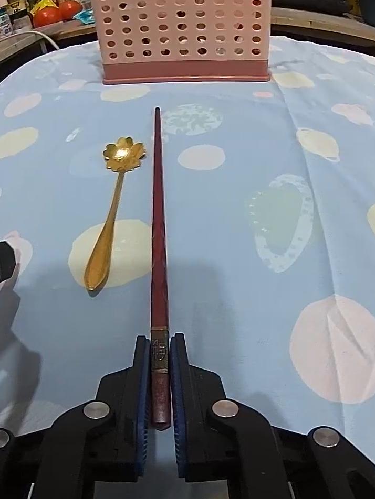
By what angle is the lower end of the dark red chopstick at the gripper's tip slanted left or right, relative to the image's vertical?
1 degree right.
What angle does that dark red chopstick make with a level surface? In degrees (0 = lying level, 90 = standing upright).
2 degrees.
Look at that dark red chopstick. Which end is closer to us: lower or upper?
The lower end.
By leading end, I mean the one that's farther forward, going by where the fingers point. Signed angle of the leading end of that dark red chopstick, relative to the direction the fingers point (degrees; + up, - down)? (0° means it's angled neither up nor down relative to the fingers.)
36
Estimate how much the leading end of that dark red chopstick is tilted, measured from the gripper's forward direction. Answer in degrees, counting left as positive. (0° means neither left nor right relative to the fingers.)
1
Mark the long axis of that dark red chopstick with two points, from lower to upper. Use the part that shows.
(160, 429) and (157, 108)
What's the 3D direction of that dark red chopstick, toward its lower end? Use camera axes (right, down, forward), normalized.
x=0.06, y=0.74, z=-0.67
